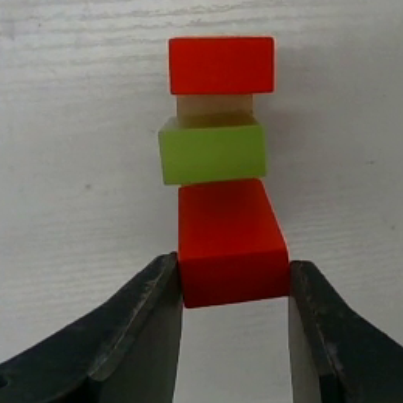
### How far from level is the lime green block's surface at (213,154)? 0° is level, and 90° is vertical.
2°

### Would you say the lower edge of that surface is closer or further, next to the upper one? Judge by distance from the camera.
further

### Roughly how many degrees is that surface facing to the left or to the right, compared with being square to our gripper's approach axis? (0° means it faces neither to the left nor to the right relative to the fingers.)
7° to the right

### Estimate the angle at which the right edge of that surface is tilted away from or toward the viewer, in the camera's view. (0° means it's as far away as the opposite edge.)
1° away from the viewer

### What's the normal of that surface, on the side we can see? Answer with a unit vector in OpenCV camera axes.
x=0.00, y=0.22, z=-0.97

